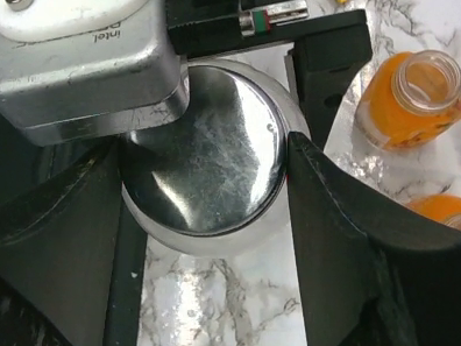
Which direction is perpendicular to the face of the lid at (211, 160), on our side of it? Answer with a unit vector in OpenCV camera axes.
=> [-0.13, -0.01, -0.99]
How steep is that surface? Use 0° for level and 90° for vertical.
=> 4 deg.
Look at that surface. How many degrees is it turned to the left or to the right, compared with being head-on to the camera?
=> 10 deg left.
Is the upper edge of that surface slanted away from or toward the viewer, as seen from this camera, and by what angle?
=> 2 deg away.
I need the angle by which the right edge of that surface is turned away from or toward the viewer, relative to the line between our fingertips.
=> 8 deg toward.
